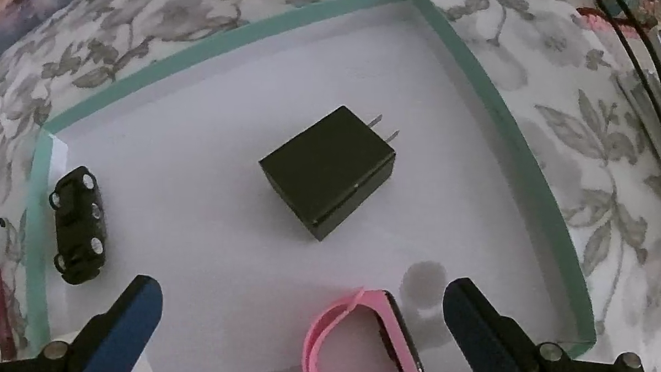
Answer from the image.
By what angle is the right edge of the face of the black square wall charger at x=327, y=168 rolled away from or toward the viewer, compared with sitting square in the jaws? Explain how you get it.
Normal (right, down, forward): (0.01, -0.38, -0.92)
Line between the fingertips: (1.00, 0.00, 0.09)
Result: 5° toward
